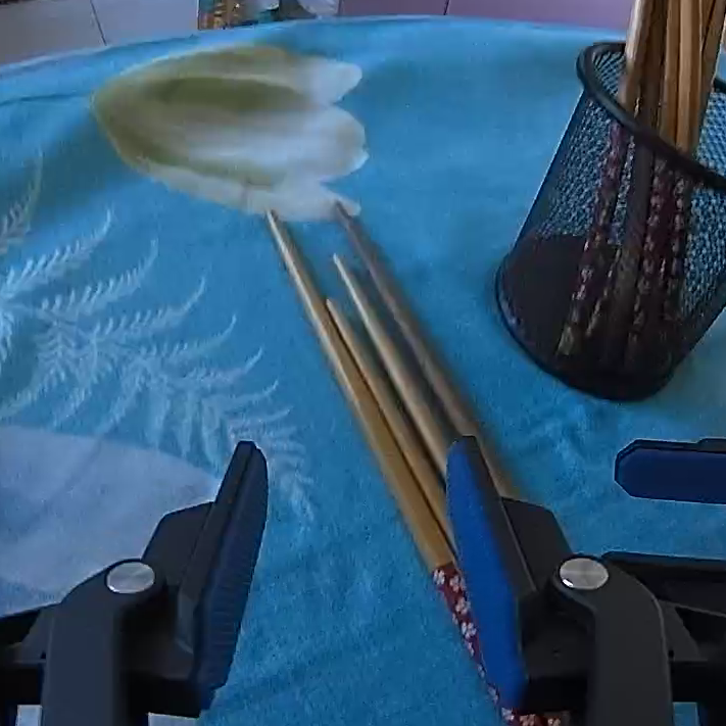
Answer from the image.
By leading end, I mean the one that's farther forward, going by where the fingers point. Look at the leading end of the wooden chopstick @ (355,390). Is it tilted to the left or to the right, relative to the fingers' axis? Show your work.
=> Ends: upper (269,212); lower (443,566)
Axis, lower to upper (right, down, forward): [-0.39, -0.77, 0.50]
Fingers: [-0.02, -0.36, 0.93]
Result: To the left.
